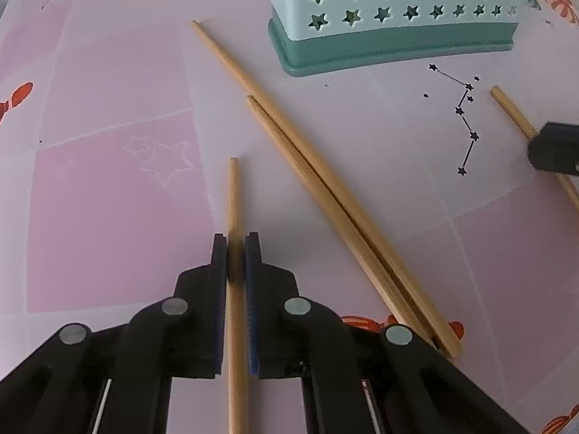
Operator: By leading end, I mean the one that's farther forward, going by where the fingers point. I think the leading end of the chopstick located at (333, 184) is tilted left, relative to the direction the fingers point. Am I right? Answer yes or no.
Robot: yes
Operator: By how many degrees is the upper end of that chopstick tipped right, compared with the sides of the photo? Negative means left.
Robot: -38
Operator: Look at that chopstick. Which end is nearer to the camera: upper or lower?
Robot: the lower end
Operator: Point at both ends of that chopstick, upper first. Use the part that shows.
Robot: (192, 21) and (457, 356)
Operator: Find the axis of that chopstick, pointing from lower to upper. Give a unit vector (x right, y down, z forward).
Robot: x=-0.55, y=-0.78, z=0.30
